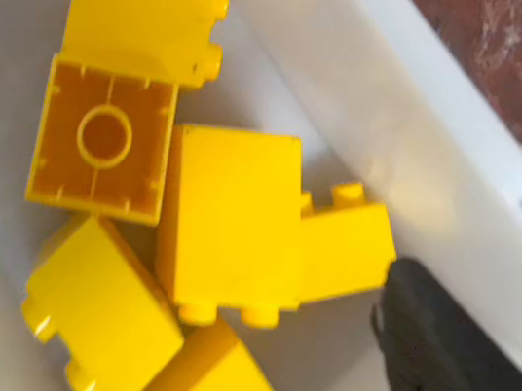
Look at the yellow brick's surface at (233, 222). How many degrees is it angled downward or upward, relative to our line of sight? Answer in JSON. {"direction": "down", "degrees": 8}
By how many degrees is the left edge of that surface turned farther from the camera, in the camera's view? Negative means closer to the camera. -16
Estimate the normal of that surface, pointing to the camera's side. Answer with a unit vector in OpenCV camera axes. [0.31, 0.09, -0.95]
